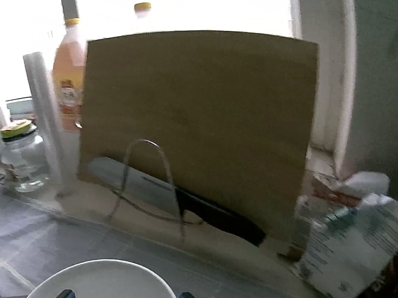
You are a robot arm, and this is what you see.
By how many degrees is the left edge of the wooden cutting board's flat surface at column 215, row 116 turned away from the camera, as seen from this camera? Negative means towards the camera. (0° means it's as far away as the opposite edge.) 18
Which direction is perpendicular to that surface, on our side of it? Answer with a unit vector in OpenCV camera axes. x=-0.37, y=0.03, z=-0.93
